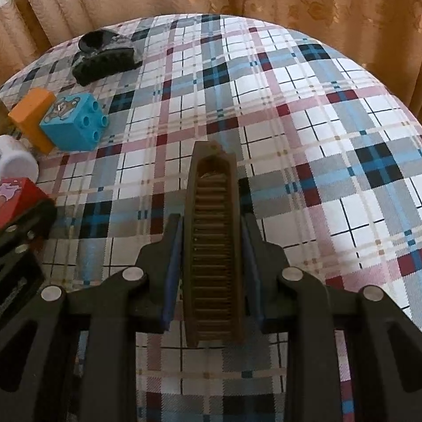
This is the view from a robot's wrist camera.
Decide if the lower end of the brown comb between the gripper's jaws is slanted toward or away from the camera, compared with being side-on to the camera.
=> Toward.
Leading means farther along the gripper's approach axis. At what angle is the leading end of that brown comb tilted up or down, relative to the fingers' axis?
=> Up by 39 deg.
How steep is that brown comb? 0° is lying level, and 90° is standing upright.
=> 3 deg.
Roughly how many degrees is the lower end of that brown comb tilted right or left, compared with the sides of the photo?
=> Right by 1 deg.
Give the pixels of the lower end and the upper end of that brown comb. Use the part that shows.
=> (215, 345) and (209, 141)
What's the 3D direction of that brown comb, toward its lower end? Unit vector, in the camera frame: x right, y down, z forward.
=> x=0.02, y=0.91, z=-0.41
